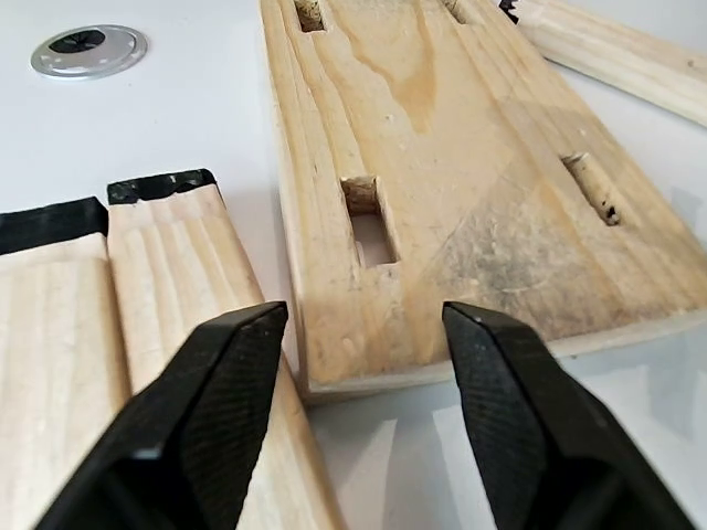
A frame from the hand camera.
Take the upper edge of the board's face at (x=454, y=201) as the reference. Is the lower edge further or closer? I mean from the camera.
Closer
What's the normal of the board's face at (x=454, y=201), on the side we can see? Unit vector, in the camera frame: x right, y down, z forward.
x=0.04, y=-0.53, z=-0.84
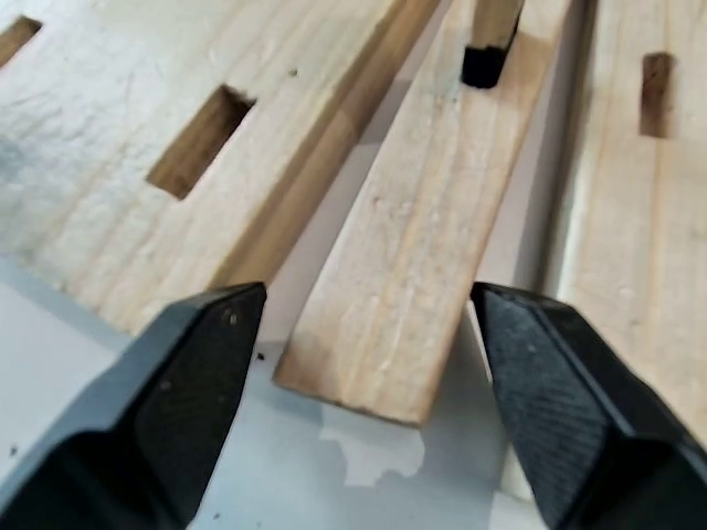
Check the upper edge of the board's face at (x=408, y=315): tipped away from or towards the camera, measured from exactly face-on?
Away
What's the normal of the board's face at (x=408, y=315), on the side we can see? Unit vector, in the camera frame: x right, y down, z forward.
x=-0.11, y=-0.36, z=-0.93
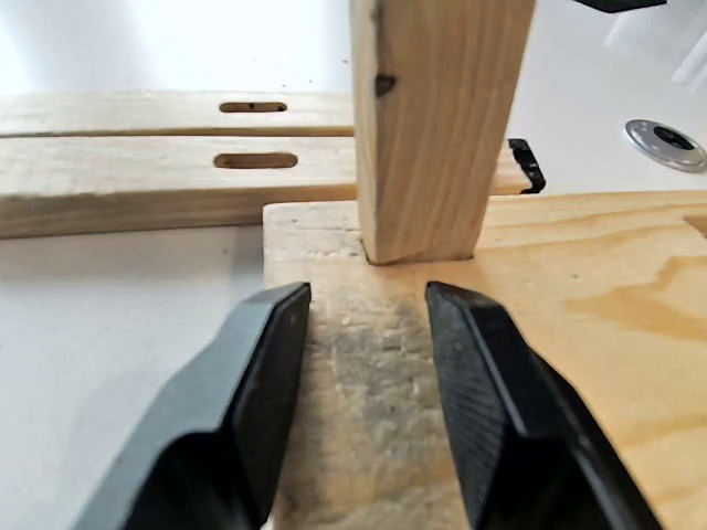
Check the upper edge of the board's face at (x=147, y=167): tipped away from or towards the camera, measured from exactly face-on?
Away
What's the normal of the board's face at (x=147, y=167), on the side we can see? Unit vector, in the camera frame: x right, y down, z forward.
x=0.09, y=-0.61, z=-0.79
